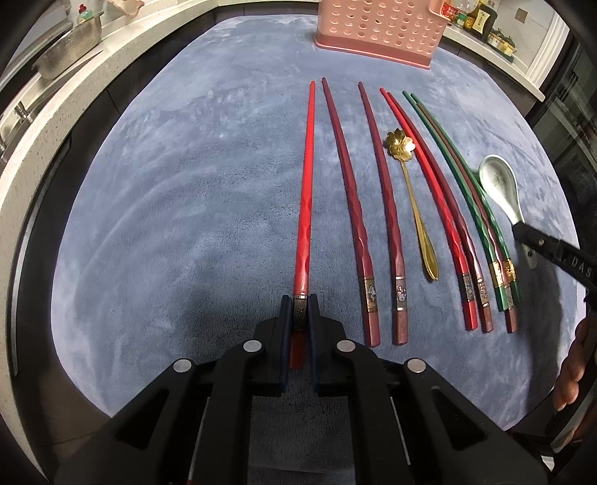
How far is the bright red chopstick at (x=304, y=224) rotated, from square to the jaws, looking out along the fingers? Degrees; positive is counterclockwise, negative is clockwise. -4
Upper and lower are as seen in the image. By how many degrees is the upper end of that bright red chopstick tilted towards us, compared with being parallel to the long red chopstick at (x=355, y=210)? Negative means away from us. 0
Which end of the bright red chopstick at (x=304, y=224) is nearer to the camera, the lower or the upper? lower
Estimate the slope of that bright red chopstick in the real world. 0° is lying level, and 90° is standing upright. 0 degrees
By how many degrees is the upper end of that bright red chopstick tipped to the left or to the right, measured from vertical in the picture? 3 degrees right
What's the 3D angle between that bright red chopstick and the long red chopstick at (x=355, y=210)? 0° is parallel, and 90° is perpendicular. 7 degrees
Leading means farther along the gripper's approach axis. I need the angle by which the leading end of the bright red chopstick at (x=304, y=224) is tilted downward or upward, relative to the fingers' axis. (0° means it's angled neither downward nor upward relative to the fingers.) 54 degrees up
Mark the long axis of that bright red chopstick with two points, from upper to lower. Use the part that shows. (x=312, y=80) and (x=295, y=368)
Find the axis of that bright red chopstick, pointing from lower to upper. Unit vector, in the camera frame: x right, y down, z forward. [0.06, -0.94, 0.34]
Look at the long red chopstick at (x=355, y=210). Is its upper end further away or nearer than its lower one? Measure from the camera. further away
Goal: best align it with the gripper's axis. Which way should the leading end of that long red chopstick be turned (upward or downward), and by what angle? turn it 54 degrees down
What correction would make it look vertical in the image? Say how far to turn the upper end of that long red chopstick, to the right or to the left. turn it 11 degrees right
